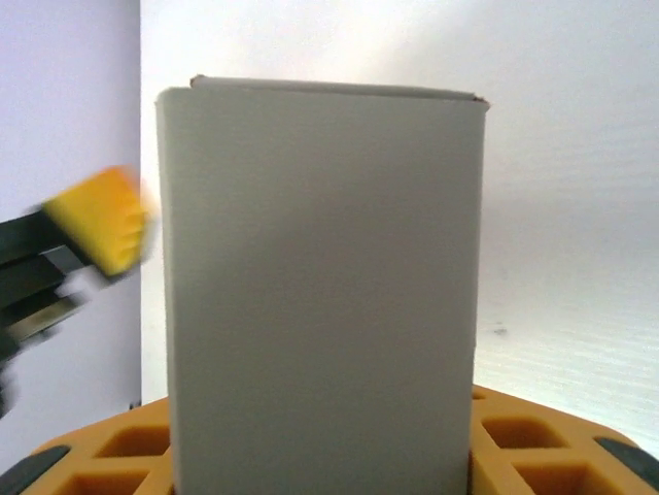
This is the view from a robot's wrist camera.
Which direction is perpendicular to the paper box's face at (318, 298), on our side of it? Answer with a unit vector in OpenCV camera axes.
[0.13, 0.09, -0.99]
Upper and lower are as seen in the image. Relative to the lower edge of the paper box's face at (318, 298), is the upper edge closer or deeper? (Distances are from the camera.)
closer
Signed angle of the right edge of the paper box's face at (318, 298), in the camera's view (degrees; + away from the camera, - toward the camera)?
6
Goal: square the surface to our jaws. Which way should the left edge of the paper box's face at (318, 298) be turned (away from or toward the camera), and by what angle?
turn it away from the camera by 8°
